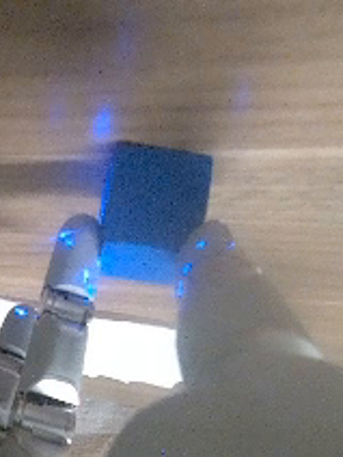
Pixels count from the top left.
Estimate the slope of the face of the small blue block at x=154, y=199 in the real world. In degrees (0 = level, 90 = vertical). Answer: 84°
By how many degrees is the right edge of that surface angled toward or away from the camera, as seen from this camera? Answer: away by 11°
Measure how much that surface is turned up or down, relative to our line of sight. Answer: up by 19°
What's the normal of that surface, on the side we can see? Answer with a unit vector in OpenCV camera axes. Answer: (0.22, -0.28, -0.93)
